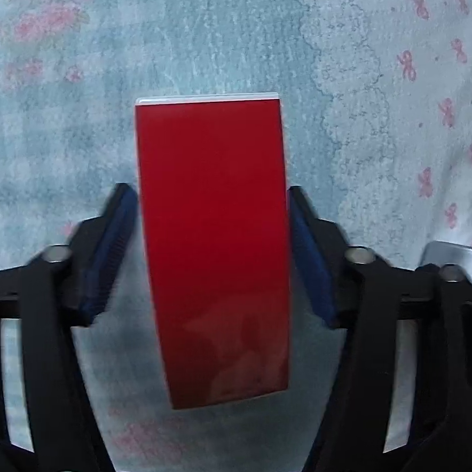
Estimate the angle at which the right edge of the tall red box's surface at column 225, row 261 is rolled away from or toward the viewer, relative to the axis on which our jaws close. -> away from the viewer by 6 deg
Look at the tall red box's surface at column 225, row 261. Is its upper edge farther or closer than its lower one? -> closer
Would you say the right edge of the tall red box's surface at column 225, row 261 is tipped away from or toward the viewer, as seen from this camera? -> away from the viewer
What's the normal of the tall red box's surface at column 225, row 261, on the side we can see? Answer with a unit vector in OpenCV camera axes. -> (0.20, 0.23, -0.95)
